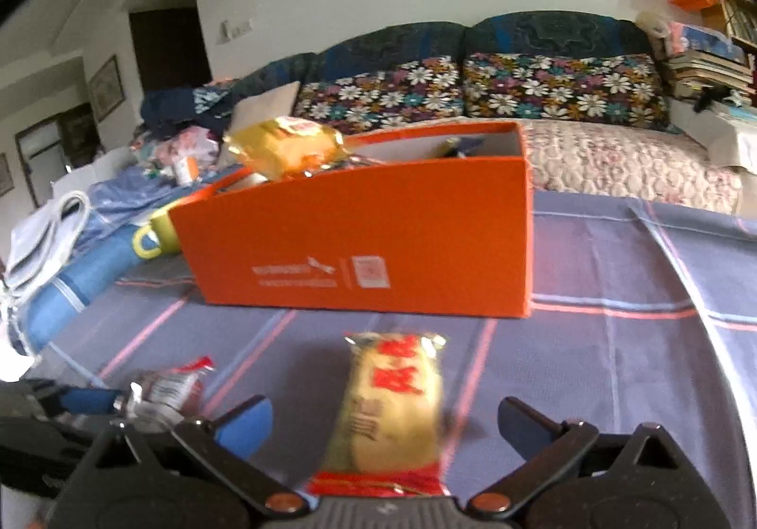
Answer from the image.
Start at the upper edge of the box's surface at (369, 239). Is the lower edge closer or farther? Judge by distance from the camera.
farther
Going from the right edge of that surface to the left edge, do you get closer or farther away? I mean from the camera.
farther away
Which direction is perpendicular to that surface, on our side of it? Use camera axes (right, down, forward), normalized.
[-0.34, 0.51, -0.79]
